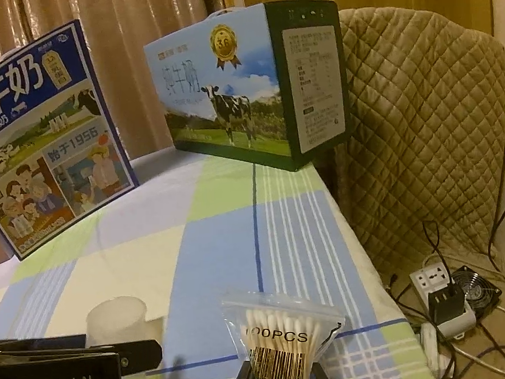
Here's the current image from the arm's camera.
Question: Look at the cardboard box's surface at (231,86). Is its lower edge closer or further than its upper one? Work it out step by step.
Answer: Normal (right, down, forward): [-0.70, 0.46, -0.54]
Result: further

